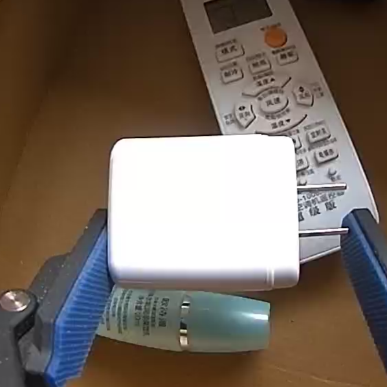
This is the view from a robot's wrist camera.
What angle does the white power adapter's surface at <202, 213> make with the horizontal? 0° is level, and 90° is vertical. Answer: 7°
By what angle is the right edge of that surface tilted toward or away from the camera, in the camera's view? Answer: 5° toward
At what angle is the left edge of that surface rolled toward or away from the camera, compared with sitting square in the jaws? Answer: 1° away
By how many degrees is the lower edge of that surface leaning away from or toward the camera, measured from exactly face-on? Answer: 7° toward
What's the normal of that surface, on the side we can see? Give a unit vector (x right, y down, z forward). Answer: [-0.11, -0.17, -0.98]
